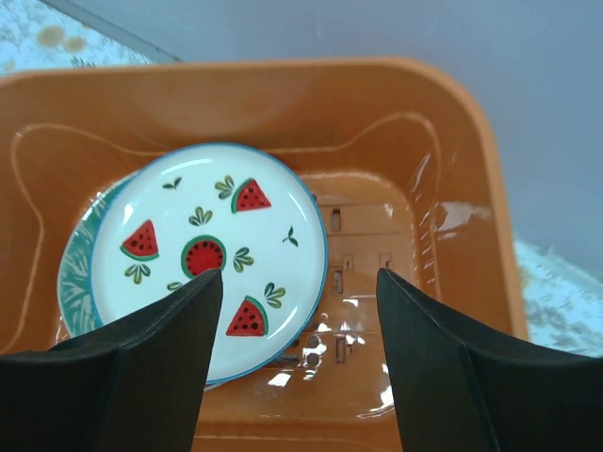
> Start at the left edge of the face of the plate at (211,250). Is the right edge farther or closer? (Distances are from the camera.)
Closer
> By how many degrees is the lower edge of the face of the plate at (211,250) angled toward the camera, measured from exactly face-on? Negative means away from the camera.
13
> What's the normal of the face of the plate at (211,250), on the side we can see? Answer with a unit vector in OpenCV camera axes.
(-0.10, -0.28, -0.95)
